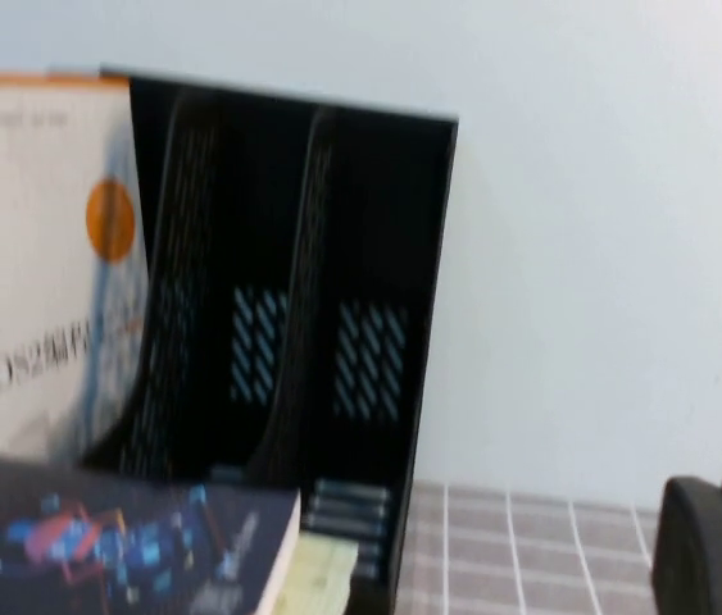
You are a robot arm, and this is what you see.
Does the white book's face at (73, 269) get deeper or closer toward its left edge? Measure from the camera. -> closer
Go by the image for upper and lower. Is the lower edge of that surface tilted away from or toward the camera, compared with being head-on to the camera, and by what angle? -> away by 6°
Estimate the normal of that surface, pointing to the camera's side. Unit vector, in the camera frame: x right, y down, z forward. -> [0.97, 0.08, -0.24]
